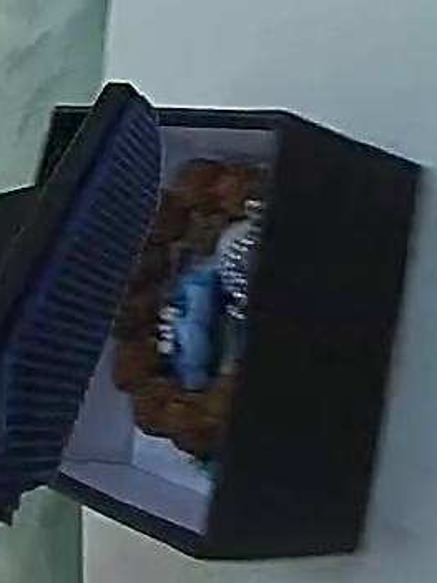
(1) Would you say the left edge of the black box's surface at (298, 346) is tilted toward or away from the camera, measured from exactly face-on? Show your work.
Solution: Normal (right, down, forward): x=0.66, y=0.12, z=-0.74
Result: Toward
